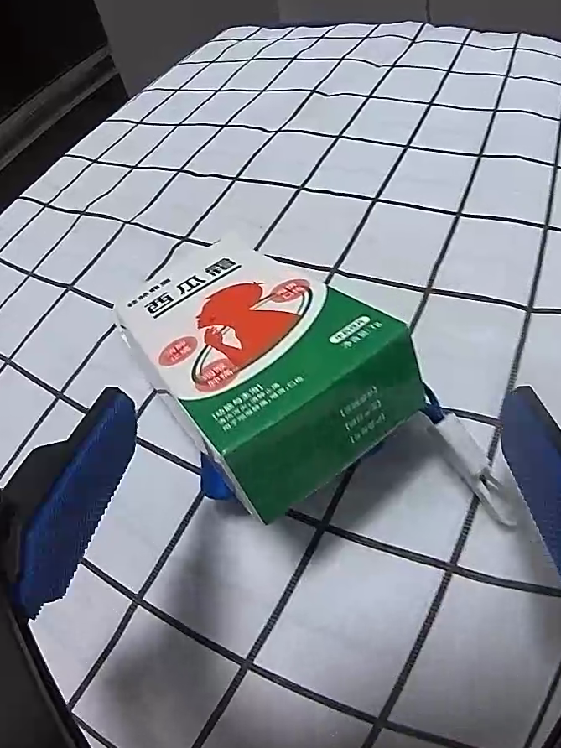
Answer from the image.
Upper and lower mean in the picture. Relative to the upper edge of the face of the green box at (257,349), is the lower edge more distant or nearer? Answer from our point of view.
Nearer
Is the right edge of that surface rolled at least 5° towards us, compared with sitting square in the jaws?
Yes
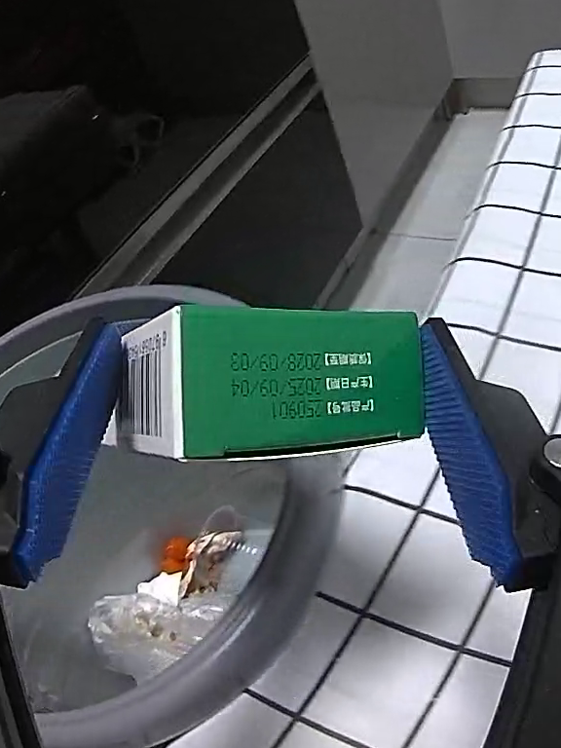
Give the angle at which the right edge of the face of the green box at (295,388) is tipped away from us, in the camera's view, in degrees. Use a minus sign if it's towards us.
25
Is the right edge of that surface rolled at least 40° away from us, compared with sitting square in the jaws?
No
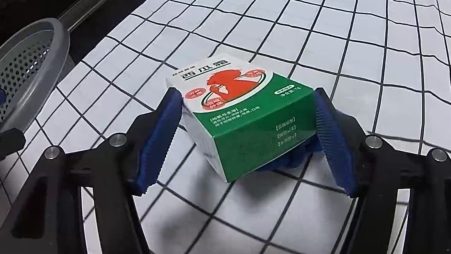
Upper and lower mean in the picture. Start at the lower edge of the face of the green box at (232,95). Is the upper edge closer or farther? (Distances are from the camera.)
Farther
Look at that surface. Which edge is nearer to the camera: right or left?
Right
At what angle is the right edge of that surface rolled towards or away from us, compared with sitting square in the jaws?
9° towards
